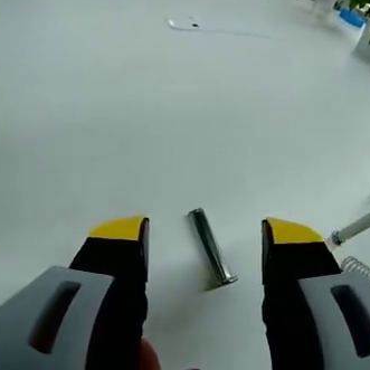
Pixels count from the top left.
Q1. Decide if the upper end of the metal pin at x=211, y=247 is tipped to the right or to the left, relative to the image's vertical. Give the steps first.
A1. Ends: upper x=196, y=209; lower x=226, y=285
Result: To the left

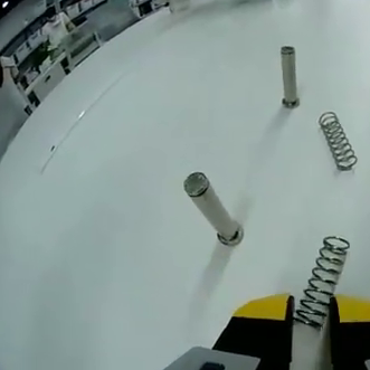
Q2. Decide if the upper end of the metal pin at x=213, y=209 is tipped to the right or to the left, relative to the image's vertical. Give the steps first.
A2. Ends: upper x=190, y=175; lower x=238, y=243
Result: To the left

